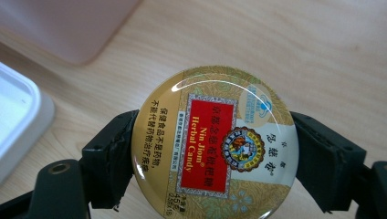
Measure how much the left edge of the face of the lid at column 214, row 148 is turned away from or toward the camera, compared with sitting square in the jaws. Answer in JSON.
{"direction": "none", "degrees": 0}
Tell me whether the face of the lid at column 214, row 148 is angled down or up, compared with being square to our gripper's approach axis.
up
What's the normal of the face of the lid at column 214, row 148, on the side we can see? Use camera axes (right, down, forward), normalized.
x=0.00, y=-0.15, z=-0.99
